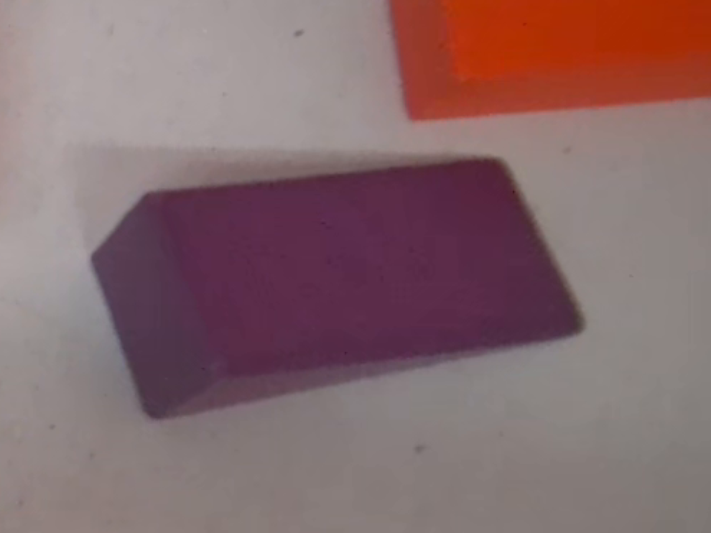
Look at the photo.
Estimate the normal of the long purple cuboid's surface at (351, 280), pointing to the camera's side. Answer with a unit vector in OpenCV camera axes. x=0.65, y=-0.35, z=-0.67
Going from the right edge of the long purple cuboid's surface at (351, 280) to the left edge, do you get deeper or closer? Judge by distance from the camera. closer
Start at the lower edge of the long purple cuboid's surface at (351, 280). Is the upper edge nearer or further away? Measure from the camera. further away
